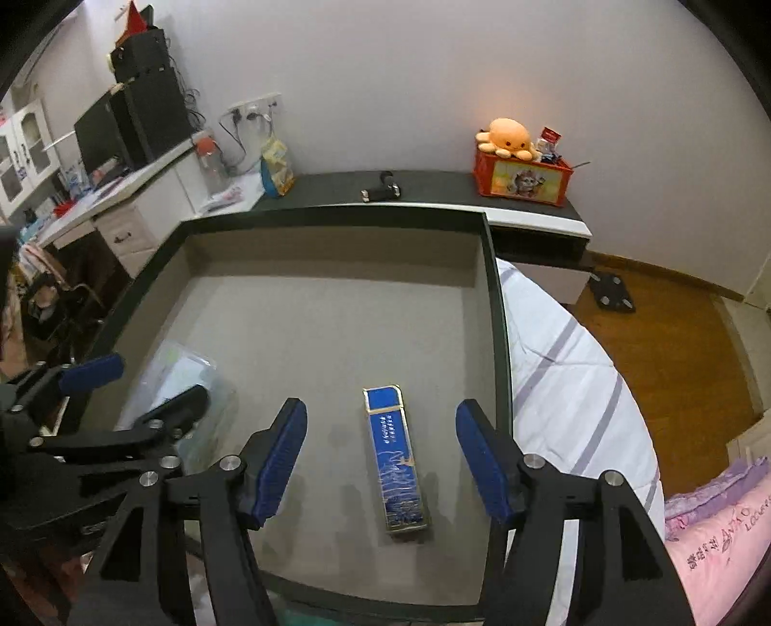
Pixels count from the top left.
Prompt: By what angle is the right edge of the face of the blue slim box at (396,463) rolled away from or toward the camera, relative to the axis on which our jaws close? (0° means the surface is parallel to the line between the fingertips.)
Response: Toward by 2 deg.

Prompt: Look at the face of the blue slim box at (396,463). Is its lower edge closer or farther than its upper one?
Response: Closer.

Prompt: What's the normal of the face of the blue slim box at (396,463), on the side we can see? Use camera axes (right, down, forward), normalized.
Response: (-0.01, -0.64, -0.77)

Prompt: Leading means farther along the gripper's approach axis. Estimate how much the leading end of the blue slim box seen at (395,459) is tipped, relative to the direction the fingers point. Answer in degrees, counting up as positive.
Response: 38

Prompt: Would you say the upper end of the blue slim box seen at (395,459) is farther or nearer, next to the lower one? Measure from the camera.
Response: Farther.

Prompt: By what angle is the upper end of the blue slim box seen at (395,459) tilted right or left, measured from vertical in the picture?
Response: Left by 10 deg.

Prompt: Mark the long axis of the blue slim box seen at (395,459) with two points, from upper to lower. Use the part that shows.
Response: (382,386) and (407,532)

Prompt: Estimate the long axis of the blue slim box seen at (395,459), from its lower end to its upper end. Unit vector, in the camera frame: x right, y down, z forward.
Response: (-0.16, -0.76, 0.63)

